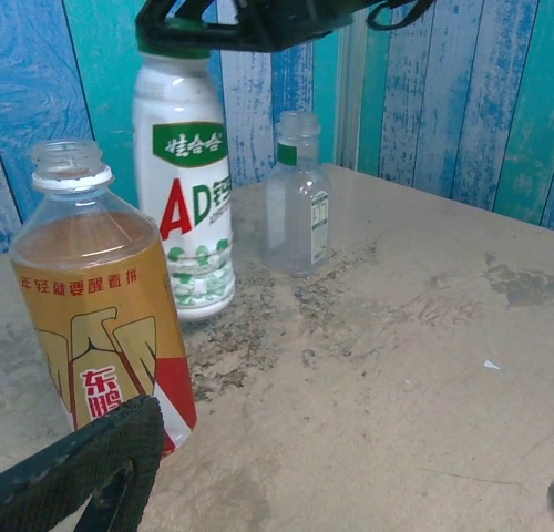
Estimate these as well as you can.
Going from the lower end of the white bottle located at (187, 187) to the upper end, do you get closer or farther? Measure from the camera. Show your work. Ends: upper (169, 40); lower (204, 318)
Axis, lower to upper (right, down, forward): x=-0.02, y=-0.87, z=-0.49
Result: Closer
